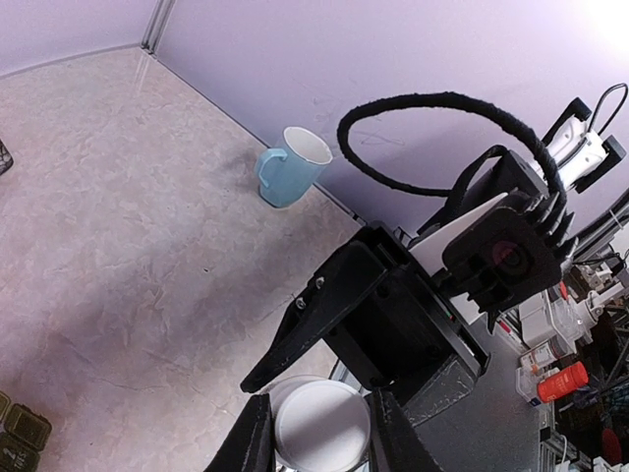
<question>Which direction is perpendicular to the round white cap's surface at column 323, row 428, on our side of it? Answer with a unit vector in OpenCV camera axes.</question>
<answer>x=0.14, y=-0.49, z=-0.86</answer>
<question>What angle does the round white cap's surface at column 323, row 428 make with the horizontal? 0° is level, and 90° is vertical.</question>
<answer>26 degrees</answer>
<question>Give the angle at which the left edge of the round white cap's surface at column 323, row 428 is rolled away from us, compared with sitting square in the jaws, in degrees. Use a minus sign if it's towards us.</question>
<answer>-9</answer>
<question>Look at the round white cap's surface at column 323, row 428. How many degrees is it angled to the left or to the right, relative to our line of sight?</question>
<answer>9 degrees right</answer>
